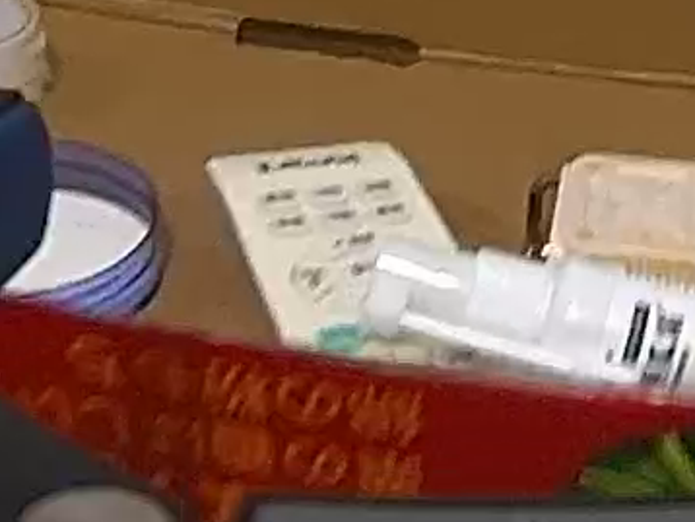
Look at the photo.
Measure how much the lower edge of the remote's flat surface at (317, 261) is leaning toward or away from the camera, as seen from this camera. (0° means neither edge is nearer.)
toward by 49°

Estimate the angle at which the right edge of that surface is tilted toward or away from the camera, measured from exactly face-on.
away by 4°

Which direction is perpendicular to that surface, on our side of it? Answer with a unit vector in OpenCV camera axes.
x=0.05, y=-0.75, z=-0.66

